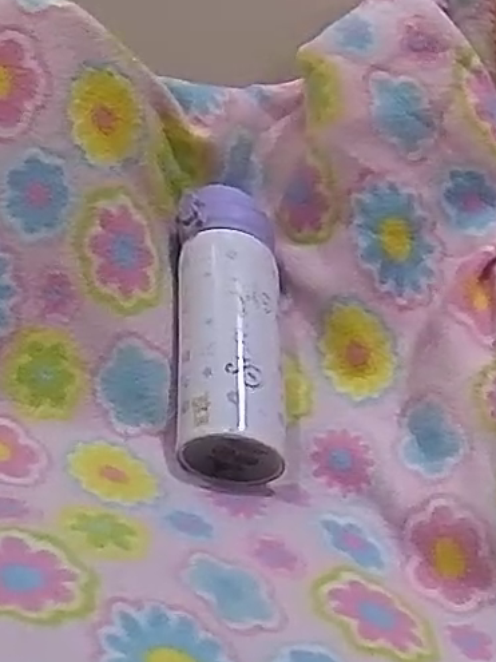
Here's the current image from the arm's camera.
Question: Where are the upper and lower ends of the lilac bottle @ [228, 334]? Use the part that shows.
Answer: [218, 184] and [229, 487]

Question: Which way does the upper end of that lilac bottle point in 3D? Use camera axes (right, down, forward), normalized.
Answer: [0.01, -0.83, 0.55]

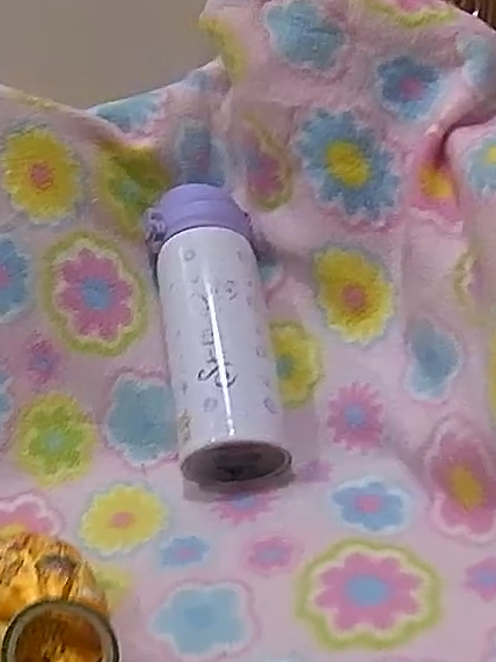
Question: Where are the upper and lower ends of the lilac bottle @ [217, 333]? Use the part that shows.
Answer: [184, 184] and [245, 484]

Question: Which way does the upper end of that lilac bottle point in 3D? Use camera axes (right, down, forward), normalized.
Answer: [-0.16, -0.82, 0.55]

